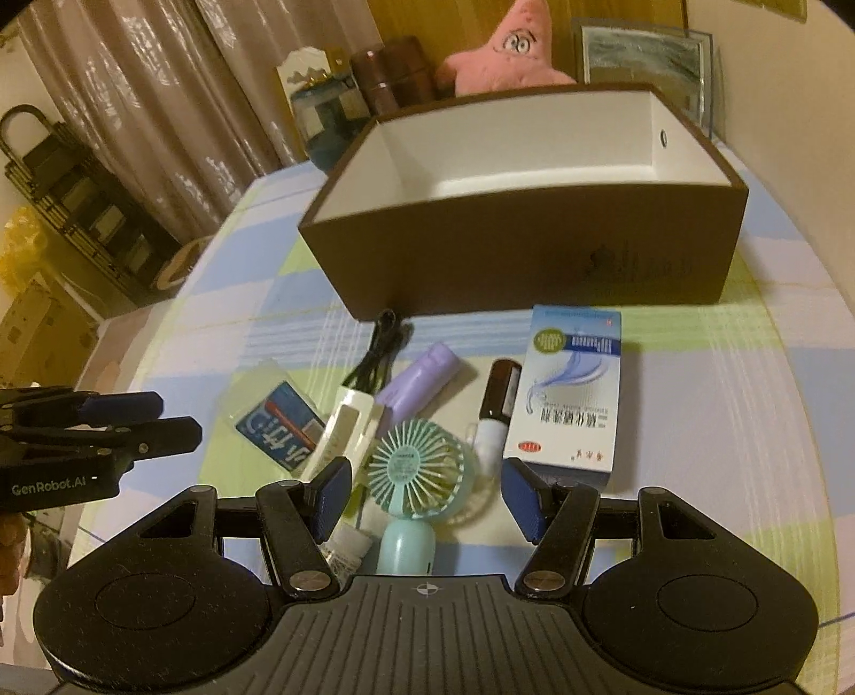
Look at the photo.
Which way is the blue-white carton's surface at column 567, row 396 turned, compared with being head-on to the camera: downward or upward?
upward
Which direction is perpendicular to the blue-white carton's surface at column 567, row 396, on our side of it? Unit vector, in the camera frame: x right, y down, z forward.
[-0.29, -0.60, -0.75]
